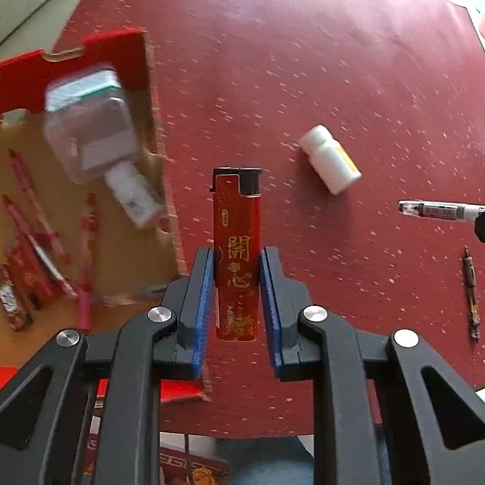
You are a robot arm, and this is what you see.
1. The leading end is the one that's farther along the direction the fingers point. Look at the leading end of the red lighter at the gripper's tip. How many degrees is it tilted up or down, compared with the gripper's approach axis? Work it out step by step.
Ends: upper column 235, row 167; lower column 240, row 341
Axis, lower to upper (right, down, forward): (-0.02, -0.98, -0.20)
Fingers: (-0.03, -0.45, 0.89)
Result: Up by 74 deg
